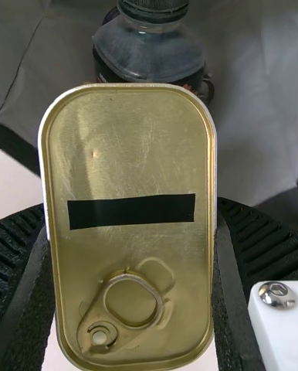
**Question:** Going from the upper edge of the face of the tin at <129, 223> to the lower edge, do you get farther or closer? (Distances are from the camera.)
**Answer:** farther

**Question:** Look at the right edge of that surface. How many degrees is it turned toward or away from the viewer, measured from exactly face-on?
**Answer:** away from the viewer by 1°

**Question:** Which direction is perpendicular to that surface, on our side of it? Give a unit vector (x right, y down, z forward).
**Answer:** (0.08, 0.09, -0.99)

